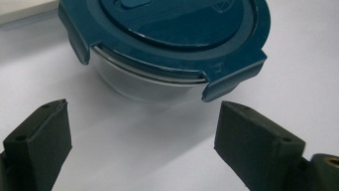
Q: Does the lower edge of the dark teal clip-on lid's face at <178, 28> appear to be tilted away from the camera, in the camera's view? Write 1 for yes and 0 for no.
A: 0
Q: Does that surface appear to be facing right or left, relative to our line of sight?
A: Right.
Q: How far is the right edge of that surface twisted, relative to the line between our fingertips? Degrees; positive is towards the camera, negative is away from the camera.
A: -7
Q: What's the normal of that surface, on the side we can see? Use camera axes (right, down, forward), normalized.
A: [0.28, -0.47, -0.84]
